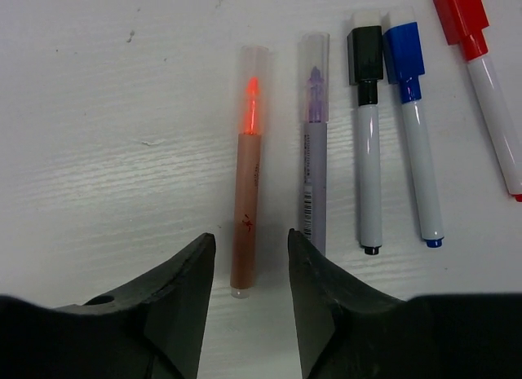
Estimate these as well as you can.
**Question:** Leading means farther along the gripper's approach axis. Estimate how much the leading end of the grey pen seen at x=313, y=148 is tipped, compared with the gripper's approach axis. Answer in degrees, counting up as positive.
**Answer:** 45

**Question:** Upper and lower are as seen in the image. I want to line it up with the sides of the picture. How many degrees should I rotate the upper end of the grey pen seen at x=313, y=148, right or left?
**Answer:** 0 deg

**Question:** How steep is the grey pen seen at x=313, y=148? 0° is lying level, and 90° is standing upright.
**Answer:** 3 deg

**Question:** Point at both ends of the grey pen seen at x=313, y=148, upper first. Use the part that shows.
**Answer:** x=314, y=32 and x=312, y=254

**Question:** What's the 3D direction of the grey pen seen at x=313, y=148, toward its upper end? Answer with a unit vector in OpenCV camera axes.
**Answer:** (0.00, -1.00, -0.05)

